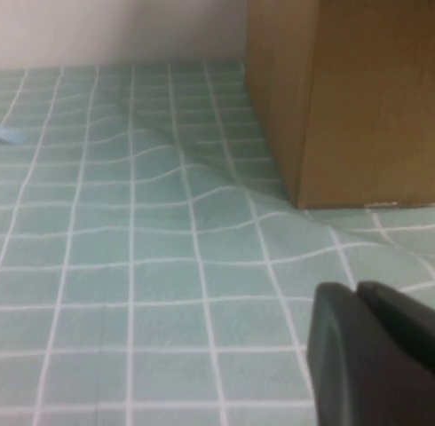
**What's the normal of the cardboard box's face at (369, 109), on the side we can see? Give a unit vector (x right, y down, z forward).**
[0.02, 0.61, -0.79]

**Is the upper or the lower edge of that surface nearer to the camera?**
the upper edge

